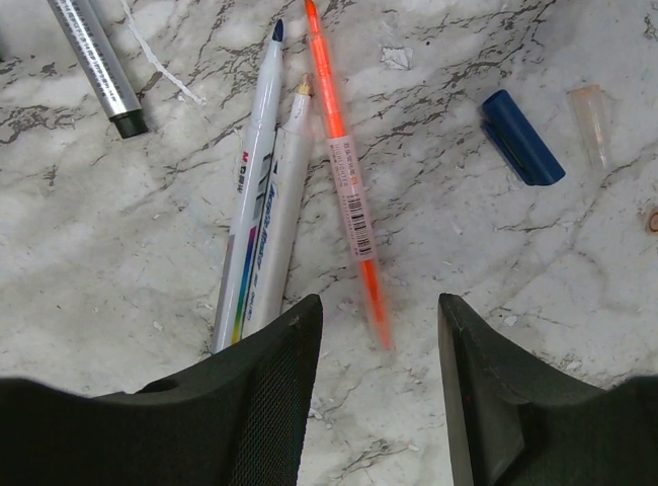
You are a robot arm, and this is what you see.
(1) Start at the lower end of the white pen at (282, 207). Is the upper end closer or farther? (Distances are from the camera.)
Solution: Closer.
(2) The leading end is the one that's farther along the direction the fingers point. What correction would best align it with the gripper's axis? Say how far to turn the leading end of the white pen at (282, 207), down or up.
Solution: Turn it 58 degrees down.
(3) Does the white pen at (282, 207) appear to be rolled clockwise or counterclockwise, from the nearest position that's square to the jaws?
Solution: Clockwise.
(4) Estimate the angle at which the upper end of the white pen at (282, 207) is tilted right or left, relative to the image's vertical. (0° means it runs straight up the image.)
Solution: 11 degrees right.
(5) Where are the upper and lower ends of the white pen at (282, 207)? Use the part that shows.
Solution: (308, 74) and (258, 337)
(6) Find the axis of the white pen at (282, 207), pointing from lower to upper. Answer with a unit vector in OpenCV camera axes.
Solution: x=0.21, y=-0.92, z=-0.32
